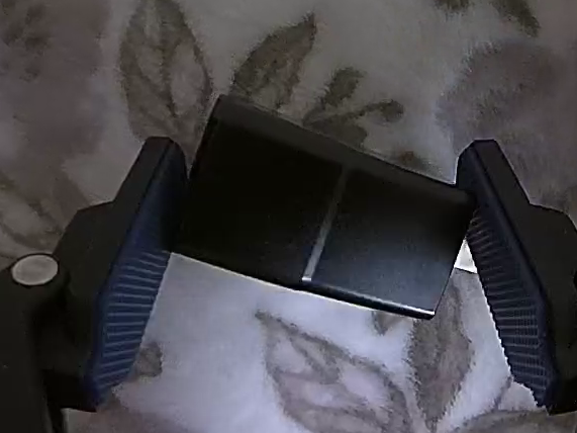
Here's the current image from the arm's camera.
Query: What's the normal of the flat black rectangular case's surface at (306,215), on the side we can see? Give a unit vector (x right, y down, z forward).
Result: [0.03, 0.26, -0.96]
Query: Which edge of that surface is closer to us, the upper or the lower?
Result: the upper edge
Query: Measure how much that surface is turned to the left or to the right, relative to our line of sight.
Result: 3 degrees to the right
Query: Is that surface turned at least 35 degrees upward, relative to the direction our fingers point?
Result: no
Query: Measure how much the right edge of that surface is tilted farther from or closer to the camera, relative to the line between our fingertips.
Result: 3 degrees farther from the camera
